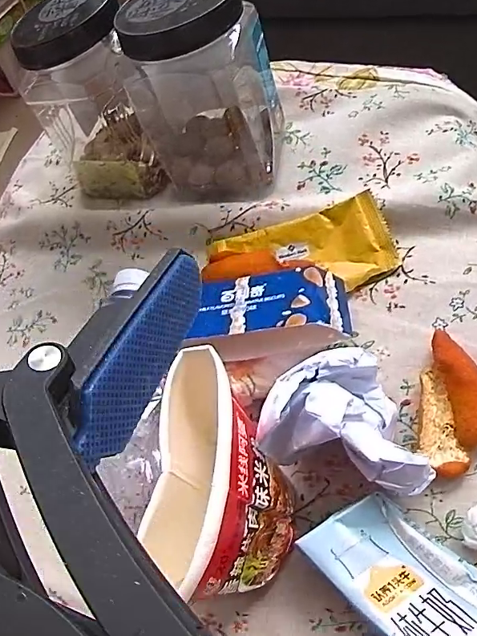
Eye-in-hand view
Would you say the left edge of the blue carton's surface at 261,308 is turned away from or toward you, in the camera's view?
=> Away
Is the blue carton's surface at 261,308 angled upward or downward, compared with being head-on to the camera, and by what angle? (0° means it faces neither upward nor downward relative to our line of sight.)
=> Up by 52 degrees
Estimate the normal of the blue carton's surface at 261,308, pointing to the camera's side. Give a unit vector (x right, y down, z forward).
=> (-0.31, -0.74, -0.60)
